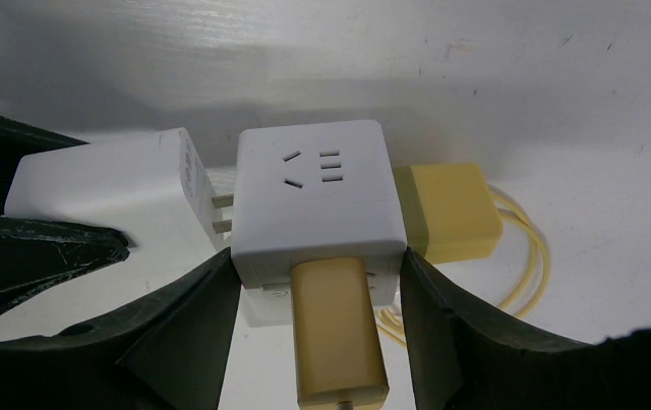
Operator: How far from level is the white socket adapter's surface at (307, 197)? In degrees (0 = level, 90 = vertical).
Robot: 66°
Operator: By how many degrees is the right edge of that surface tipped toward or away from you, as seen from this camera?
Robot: 6° toward
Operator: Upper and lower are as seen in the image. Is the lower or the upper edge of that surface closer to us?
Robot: lower
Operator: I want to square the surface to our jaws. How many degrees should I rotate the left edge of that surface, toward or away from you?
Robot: turn it 1° toward me
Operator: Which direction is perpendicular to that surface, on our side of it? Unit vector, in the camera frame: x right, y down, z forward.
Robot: [-0.05, -0.56, -0.83]
